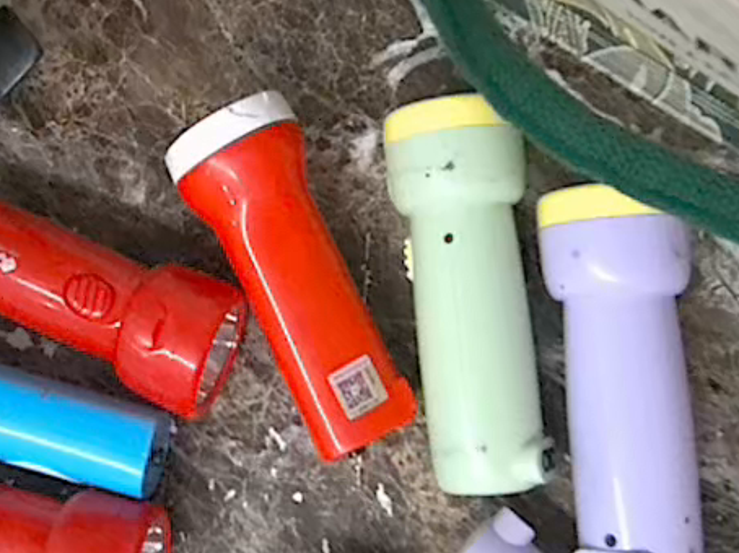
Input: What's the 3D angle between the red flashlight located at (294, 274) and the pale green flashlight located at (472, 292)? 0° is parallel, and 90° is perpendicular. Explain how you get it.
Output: Ends: upper (217, 112); lower (373, 442)
Axis, lower to upper (right, down, forward): [-0.45, -0.89, 0.00]
Other ends: upper (447, 96); lower (497, 495)
Other axis, lower to upper: [-0.11, -0.99, 0.04]
Result: 20 degrees.
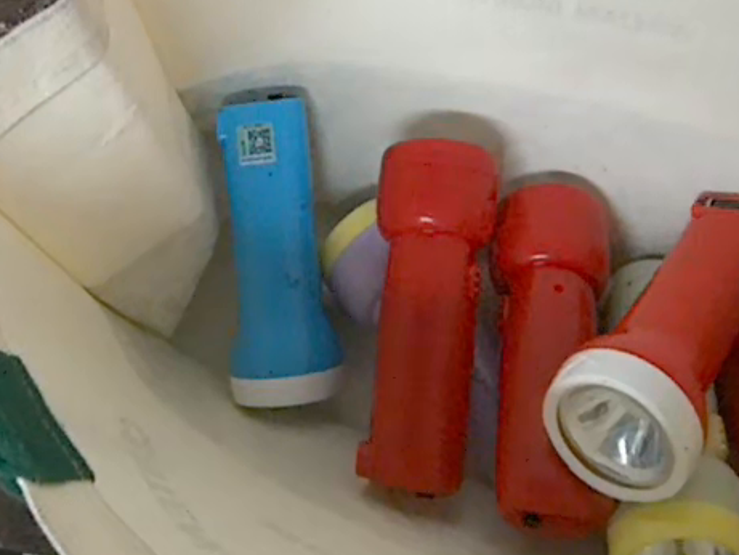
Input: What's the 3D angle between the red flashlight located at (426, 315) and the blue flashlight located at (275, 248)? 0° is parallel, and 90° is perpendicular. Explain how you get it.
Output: Ends: upper (437, 139); lower (415, 495)
Axis, lower to upper (right, down, forward): [0.08, -0.98, 0.18]
Other ends: upper (256, 91); lower (293, 406)
Other axis, lower to upper: [-0.12, -0.99, -0.04]
Result: 17 degrees.
